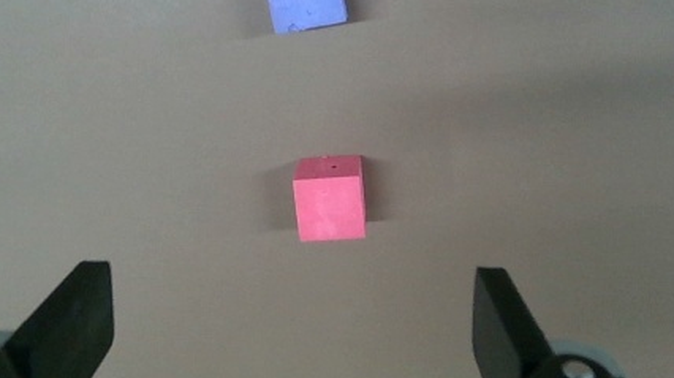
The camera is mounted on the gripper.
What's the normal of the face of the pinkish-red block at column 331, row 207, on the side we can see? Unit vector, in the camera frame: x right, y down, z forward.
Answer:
x=-0.08, y=0.38, z=-0.92
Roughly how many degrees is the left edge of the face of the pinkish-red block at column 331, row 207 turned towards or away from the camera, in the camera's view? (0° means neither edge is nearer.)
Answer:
6° away
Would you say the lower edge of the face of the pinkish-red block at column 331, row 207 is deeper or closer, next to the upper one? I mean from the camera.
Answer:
Deeper
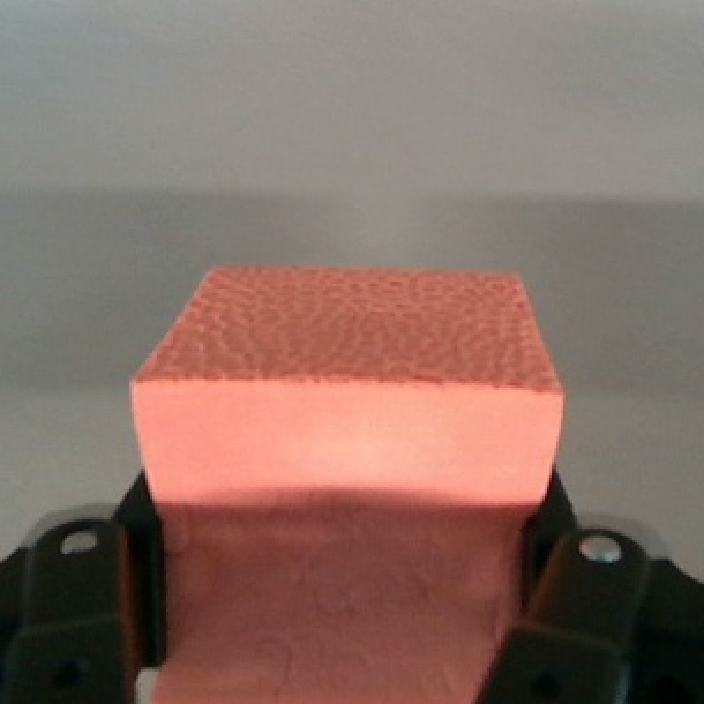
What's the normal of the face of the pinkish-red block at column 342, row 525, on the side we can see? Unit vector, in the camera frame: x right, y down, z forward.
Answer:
x=-0.02, y=0.40, z=-0.92
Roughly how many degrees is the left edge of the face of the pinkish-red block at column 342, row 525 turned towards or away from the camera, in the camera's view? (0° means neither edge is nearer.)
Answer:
2° away
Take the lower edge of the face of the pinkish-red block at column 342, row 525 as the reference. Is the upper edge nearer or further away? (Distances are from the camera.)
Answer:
Nearer
